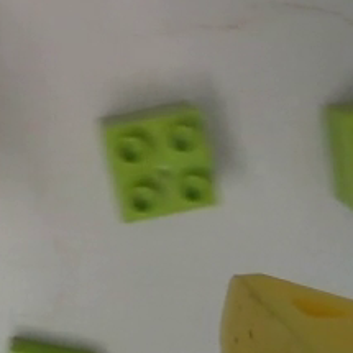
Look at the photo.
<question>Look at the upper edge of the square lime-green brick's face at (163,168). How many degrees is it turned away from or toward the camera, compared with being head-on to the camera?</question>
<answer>Toward by 9 degrees.</answer>
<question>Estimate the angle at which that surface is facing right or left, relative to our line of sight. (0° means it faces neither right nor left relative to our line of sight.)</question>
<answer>Right by 5 degrees.</answer>
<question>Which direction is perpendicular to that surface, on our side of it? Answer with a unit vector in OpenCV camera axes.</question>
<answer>[0.11, 0.17, -0.98]</answer>
